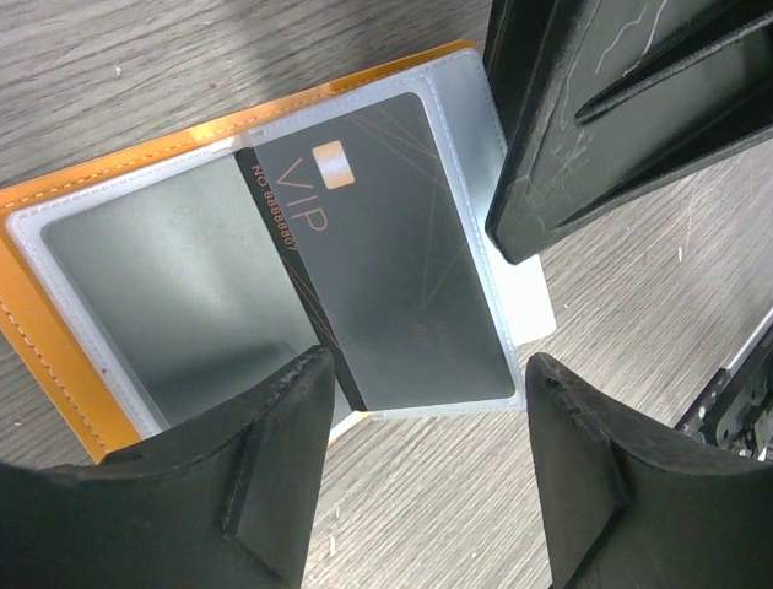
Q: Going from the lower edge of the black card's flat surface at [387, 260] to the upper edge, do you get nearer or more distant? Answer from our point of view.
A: Nearer
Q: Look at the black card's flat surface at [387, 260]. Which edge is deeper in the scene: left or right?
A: Left
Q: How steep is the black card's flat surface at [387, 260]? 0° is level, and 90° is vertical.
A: 61 degrees
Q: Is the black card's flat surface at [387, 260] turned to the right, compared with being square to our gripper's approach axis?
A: No
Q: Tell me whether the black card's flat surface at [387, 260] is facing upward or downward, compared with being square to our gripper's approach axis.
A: Up
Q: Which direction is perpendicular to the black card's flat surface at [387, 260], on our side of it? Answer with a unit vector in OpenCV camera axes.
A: x=-0.45, y=0.40, z=-0.79
